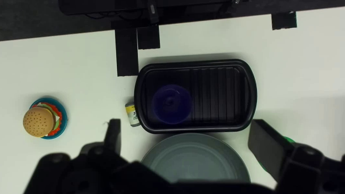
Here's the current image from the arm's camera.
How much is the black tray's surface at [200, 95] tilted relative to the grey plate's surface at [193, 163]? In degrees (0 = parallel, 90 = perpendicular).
1 degree.
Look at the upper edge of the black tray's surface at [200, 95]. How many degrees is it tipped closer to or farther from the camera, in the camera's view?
Closer to the camera by 6 degrees.
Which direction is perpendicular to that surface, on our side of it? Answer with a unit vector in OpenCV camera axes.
(0.04, 0.11, -0.99)
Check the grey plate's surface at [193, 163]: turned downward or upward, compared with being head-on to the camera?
Downward.
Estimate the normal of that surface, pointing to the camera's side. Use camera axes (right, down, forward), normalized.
(0.04, 0.12, -0.99)
